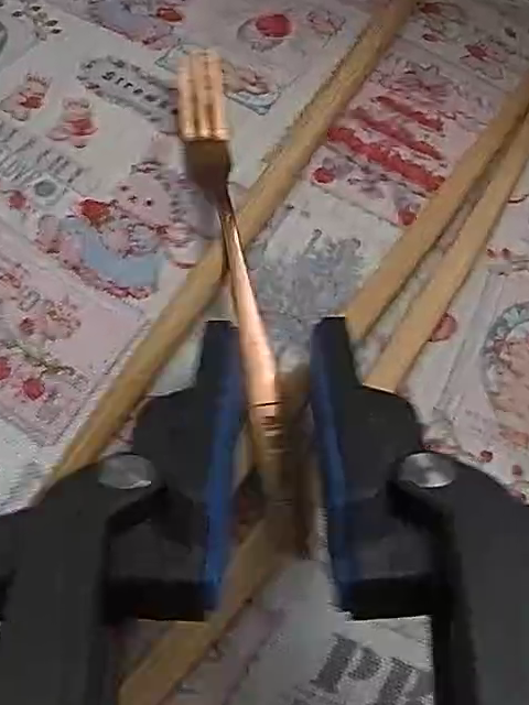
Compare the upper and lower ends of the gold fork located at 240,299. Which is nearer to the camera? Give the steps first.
Ends: upper 190,52; lower 295,544
Axis, lower to upper (right, down, forward): [-0.20, -0.87, 0.45]
Result: Lower.
